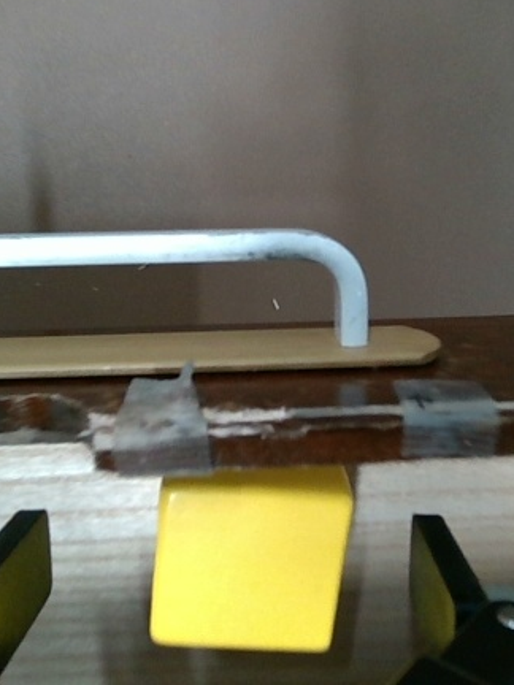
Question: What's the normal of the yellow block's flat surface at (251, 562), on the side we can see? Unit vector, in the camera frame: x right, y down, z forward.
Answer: (0.03, 0.33, -0.94)

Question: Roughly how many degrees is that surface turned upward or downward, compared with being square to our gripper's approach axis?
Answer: 9° down

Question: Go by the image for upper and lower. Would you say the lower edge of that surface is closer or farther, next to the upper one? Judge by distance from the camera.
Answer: farther

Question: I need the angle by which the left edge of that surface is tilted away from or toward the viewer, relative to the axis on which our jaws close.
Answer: 3° toward

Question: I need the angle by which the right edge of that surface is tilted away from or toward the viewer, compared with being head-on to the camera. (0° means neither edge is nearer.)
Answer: 2° away

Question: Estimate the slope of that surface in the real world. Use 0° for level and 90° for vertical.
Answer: 2°

